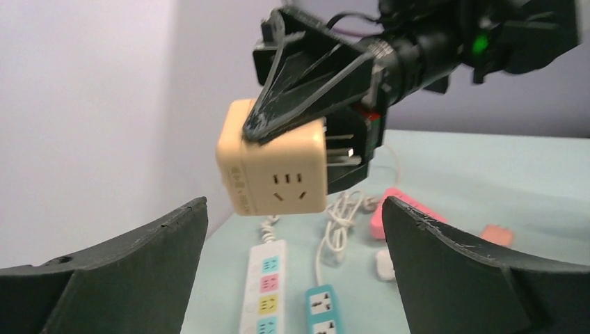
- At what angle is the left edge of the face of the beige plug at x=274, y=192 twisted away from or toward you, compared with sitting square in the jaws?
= Away by 3 deg
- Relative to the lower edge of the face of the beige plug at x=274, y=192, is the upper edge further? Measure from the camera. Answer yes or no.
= No
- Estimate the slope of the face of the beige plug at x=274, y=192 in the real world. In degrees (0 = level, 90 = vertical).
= 83 deg
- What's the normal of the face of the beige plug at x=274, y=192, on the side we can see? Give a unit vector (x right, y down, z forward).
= x=-0.05, y=0.66, z=-0.75
